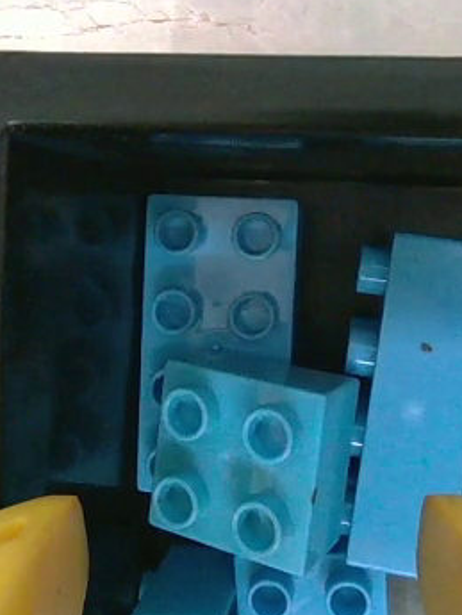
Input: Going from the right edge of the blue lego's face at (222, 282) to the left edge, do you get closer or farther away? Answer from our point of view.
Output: Farther away
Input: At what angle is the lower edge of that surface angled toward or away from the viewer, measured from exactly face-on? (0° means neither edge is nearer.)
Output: 6° away
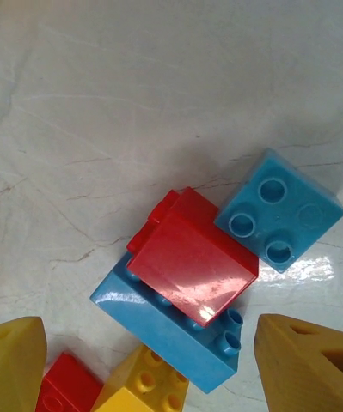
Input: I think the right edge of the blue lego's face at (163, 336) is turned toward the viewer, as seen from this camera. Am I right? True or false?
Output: True
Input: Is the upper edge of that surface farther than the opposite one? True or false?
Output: False
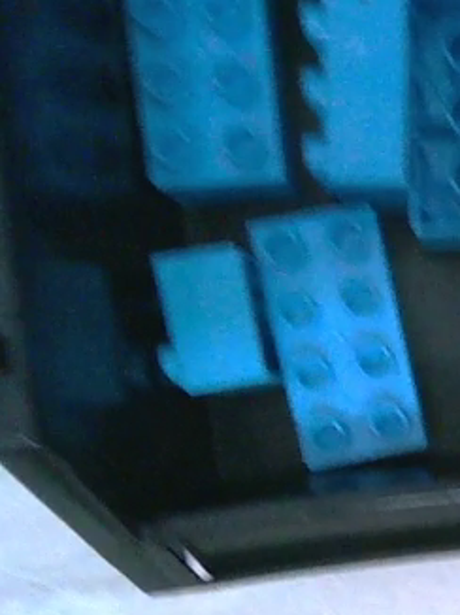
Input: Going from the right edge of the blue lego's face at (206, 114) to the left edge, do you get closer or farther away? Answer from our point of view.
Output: Farther away
